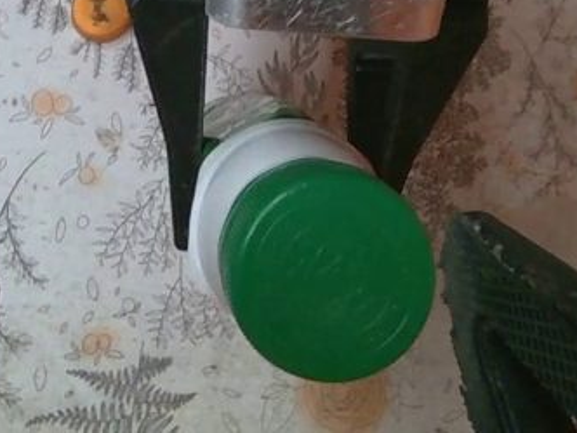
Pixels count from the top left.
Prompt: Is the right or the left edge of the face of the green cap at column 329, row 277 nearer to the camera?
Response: Left

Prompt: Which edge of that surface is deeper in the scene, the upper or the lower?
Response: Lower

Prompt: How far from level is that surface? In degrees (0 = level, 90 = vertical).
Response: 12°

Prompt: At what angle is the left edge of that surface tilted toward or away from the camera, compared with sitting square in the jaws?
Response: 2° toward

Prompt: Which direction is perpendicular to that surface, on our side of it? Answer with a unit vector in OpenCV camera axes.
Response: (0.14, 0.22, -0.96)

